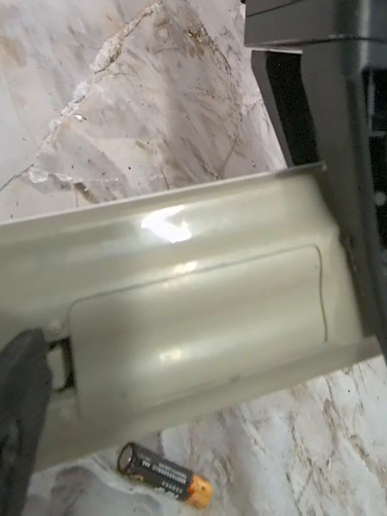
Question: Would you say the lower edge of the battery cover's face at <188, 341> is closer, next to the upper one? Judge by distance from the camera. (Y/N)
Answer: N

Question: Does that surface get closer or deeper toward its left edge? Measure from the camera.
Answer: closer

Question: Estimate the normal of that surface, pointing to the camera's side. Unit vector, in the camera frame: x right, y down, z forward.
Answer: x=0.23, y=0.27, z=-0.93

